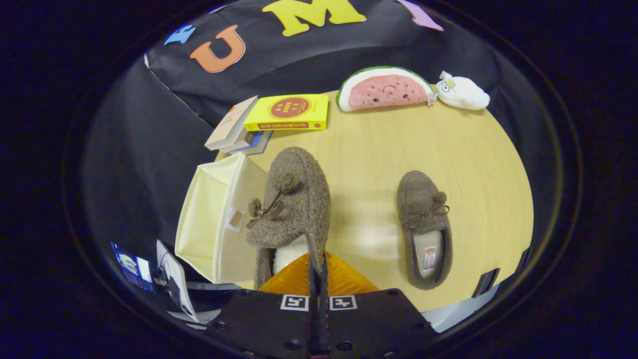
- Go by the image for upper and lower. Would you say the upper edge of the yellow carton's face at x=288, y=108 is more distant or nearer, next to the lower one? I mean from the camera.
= More distant.
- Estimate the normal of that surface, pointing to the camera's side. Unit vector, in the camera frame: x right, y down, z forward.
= x=-0.05, y=-0.41, z=-0.91
